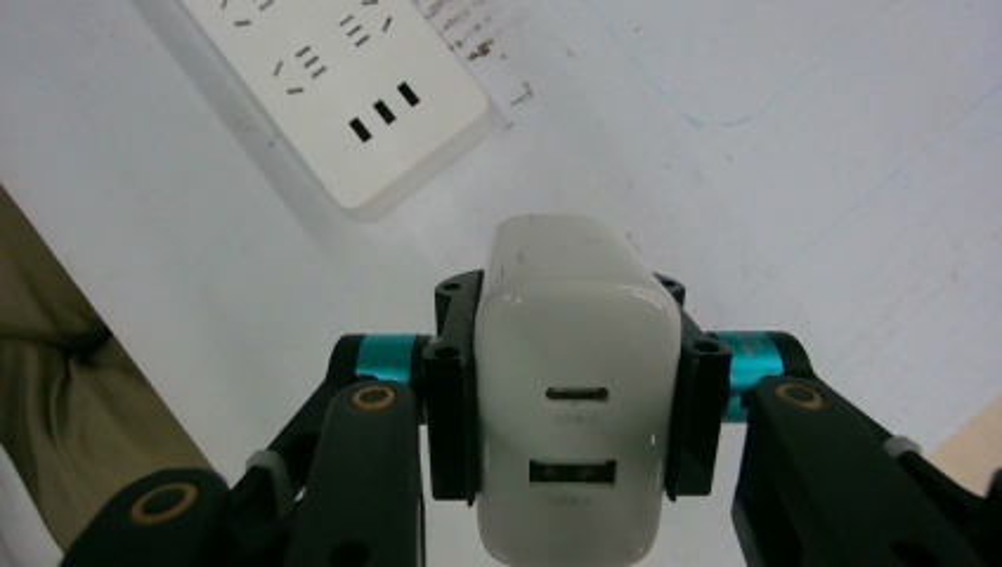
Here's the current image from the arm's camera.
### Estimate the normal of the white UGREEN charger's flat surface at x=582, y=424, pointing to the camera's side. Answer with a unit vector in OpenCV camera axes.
(-0.01, 0.31, -0.95)

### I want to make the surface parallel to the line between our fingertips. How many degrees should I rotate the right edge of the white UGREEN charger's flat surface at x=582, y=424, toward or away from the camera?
Turn it away from the camera by 1 degree

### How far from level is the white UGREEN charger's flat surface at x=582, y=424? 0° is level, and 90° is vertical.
22 degrees

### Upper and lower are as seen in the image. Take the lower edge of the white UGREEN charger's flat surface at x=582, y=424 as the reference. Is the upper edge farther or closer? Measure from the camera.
Closer

